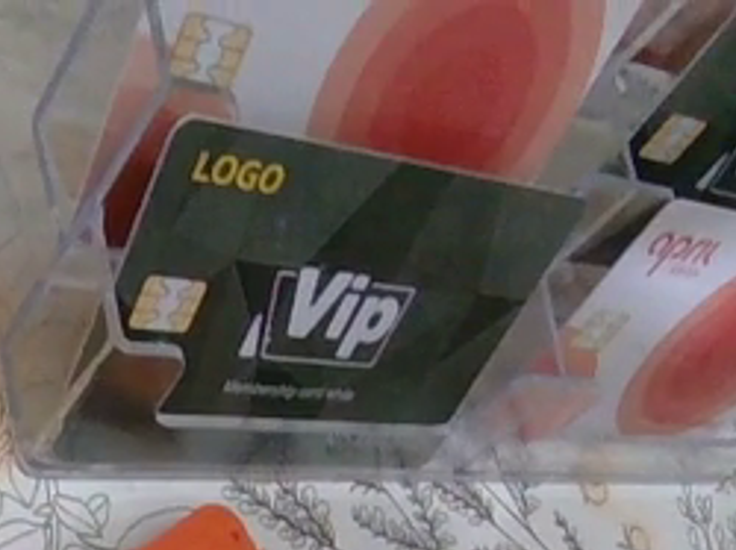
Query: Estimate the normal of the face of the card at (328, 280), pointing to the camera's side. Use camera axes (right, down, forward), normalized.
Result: (0.56, 0.51, -0.65)
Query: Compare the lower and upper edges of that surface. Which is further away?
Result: The lower edge.
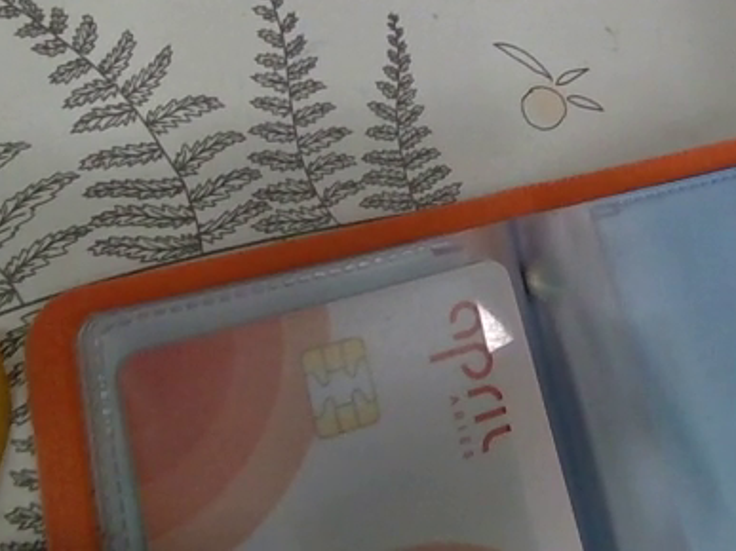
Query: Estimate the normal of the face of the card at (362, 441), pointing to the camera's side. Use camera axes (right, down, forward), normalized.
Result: (0.18, -0.02, -0.98)
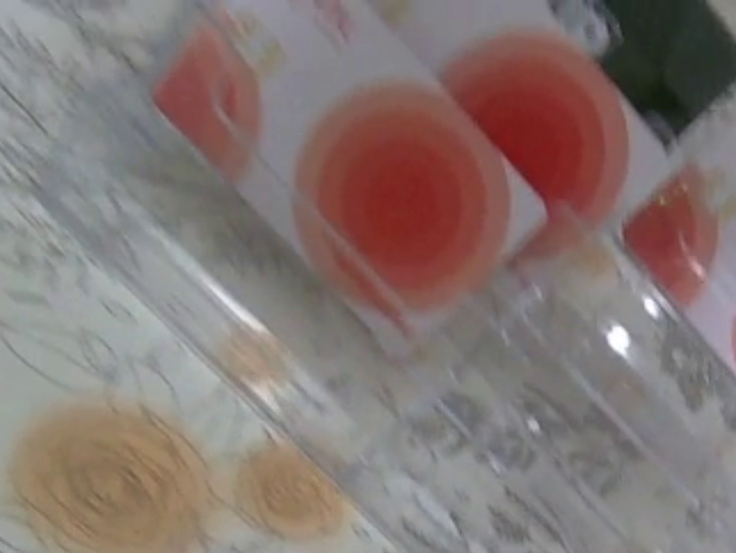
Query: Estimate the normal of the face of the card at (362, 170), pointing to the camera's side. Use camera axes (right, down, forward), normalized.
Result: (-0.25, 0.06, -0.97)
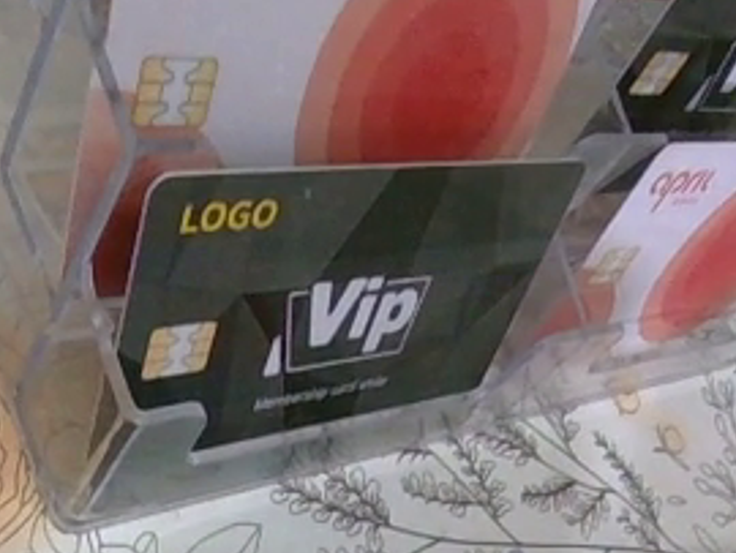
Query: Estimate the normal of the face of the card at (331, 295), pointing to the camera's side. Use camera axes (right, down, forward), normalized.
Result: (0.61, 0.54, -0.59)
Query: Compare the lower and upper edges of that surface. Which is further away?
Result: The lower edge.
